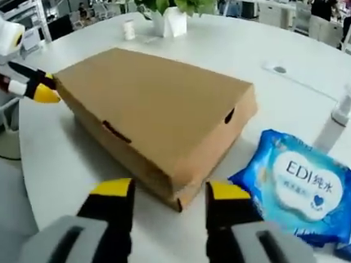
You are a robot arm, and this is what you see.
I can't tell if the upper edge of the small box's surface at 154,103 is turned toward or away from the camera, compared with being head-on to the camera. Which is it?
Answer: away
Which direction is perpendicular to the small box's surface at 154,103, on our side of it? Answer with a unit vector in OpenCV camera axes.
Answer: (-0.06, -0.68, -0.73)
